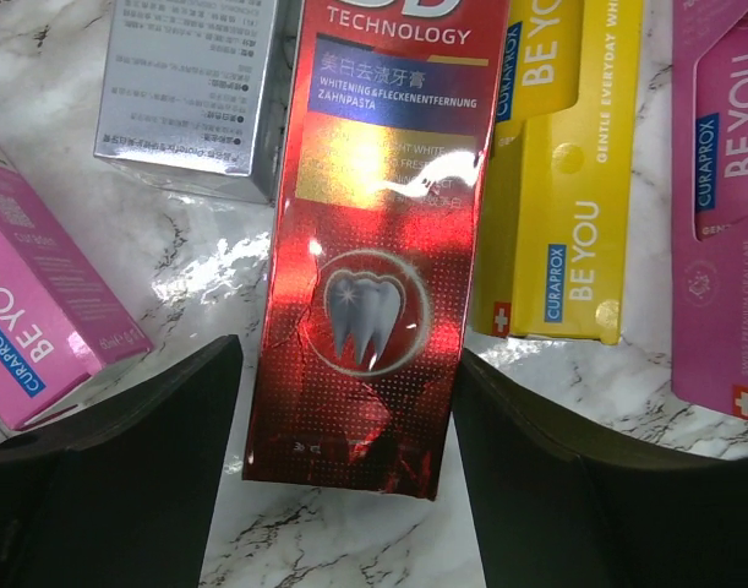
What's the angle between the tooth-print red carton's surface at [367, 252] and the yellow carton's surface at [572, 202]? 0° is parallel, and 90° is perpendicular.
3 degrees
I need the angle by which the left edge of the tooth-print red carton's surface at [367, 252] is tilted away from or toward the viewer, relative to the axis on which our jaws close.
3 degrees toward
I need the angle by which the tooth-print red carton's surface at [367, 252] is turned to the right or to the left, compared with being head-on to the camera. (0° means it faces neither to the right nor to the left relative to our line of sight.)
4 degrees right
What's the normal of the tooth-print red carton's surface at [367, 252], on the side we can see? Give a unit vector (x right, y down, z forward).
(0.08, -0.02, -1.00)
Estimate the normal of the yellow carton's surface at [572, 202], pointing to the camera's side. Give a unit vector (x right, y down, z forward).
(0.04, 0.03, -1.00)
